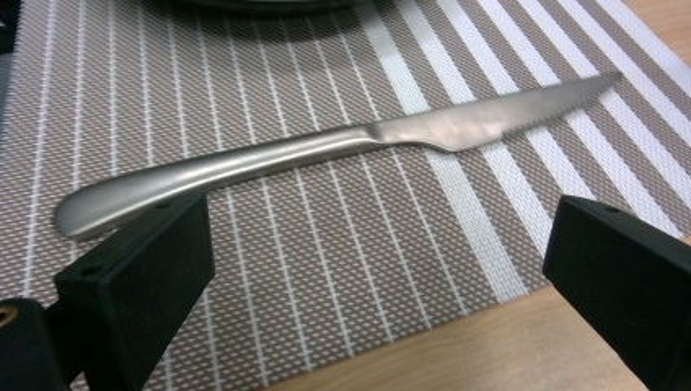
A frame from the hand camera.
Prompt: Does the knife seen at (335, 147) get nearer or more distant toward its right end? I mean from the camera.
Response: more distant

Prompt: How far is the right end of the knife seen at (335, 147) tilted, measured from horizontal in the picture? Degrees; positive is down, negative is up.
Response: -11

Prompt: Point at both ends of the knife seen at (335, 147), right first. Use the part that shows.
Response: (621, 90) and (47, 205)

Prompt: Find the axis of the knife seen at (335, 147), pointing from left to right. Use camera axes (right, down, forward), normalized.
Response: [0.96, -0.22, 0.18]

